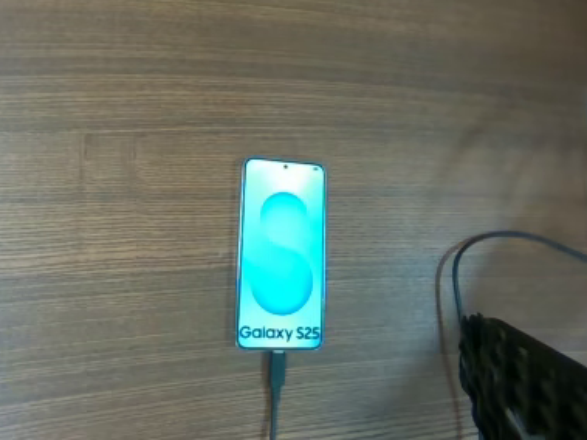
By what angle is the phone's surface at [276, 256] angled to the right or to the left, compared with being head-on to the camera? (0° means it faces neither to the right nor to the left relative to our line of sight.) 17° right.
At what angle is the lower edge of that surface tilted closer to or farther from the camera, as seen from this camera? 1° closer.
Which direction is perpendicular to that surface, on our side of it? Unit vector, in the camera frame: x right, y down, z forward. x=0.33, y=-0.08, z=-0.94
